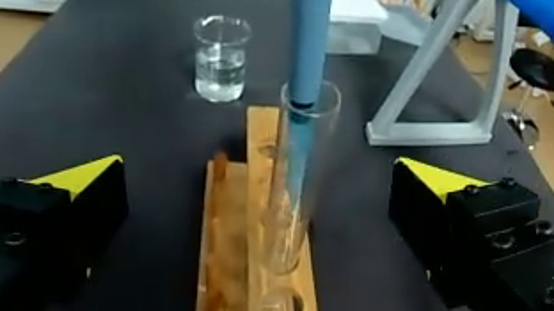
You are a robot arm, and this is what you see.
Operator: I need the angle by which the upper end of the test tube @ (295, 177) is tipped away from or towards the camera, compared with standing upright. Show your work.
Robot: Ends: upper (311, 80); lower (276, 272)
Axis, lower to upper (right, down, forward): [0.08, -0.67, -0.73]
Up: [0.11, -0.67, -0.73]
Result: 0 degrees
